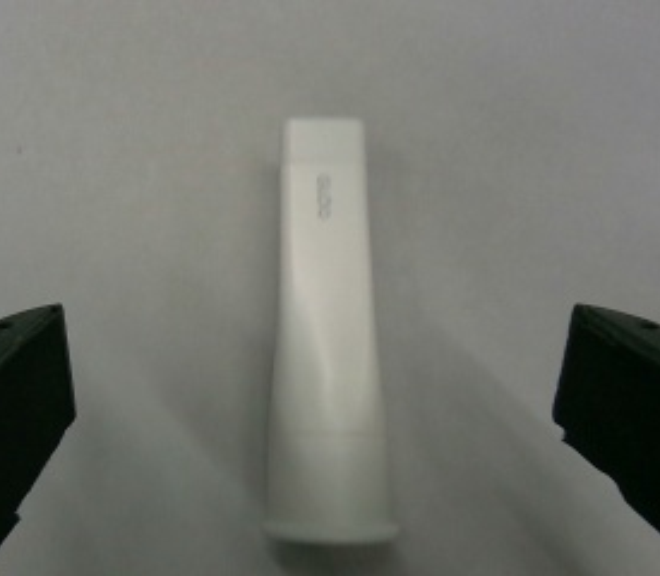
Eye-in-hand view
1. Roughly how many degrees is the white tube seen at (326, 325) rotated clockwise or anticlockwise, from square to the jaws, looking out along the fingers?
clockwise by 2°
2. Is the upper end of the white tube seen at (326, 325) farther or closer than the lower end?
farther
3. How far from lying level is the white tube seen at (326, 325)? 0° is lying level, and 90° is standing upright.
2°
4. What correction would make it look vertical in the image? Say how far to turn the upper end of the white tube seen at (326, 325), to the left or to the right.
0°
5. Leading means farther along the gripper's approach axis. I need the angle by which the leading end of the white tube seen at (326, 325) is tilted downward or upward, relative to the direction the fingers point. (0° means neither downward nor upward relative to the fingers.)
upward by 57°
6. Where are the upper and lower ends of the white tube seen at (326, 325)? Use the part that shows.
(326, 117) and (326, 544)
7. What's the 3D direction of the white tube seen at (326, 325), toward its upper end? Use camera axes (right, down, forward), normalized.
[0.00, -0.97, 0.26]
